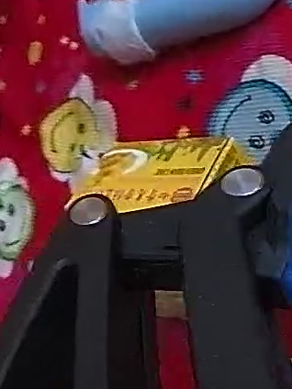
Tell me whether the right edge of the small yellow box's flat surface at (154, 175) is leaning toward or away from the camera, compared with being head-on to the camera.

toward the camera

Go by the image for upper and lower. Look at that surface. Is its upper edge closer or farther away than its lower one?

farther away

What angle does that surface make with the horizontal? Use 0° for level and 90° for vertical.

32°

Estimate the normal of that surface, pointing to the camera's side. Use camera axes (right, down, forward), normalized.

[-0.47, -0.72, -0.50]

